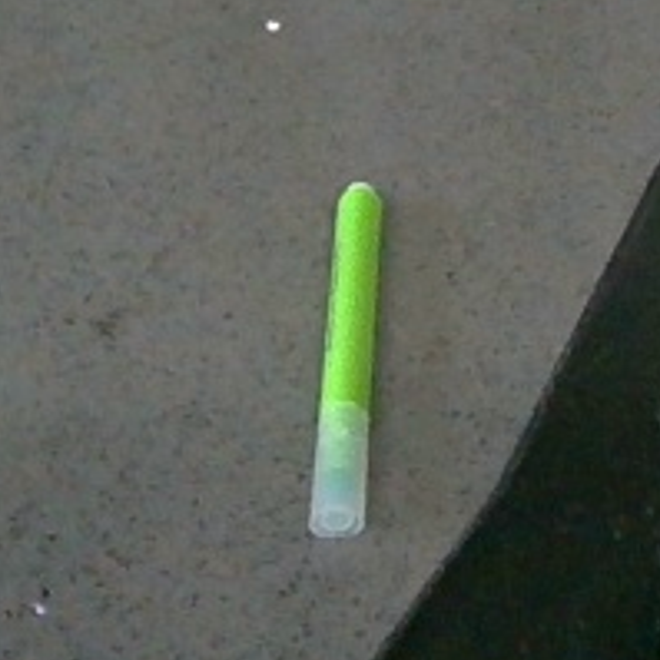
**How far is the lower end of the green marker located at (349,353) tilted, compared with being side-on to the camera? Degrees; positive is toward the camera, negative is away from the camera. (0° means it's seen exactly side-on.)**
41

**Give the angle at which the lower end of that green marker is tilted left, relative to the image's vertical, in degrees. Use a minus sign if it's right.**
4

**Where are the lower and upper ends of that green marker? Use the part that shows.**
(335,535) and (362,183)

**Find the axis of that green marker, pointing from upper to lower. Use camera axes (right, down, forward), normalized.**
[-0.05, 0.75, -0.66]

